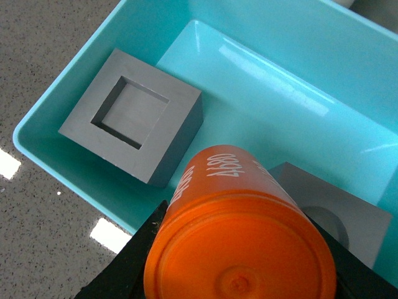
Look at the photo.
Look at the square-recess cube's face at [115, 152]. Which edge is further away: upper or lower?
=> upper
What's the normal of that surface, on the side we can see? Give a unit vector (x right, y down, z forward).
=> (-0.02, -0.24, -0.97)
